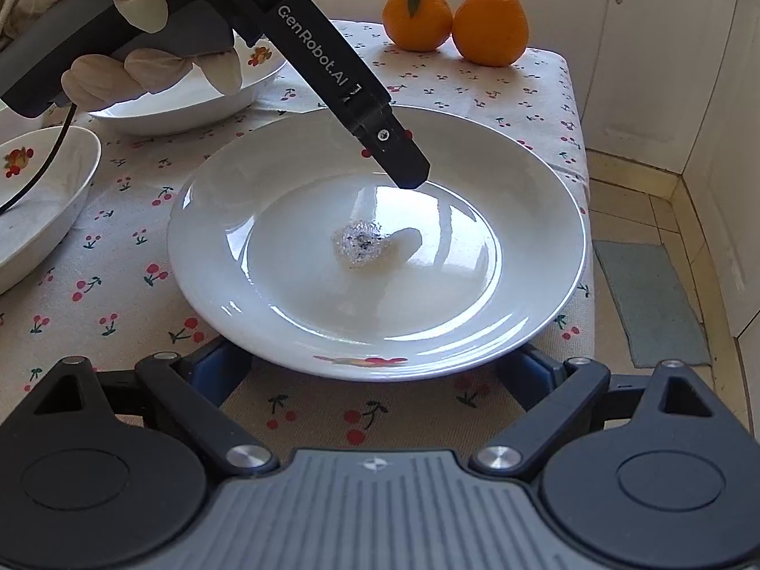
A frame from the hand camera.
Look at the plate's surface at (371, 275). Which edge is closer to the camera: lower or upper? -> The lower edge
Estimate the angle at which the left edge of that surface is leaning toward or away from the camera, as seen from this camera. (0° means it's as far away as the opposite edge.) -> 1 degree toward the camera
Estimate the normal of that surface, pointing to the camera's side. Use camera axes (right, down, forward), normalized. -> [0.02, -0.62, -0.78]
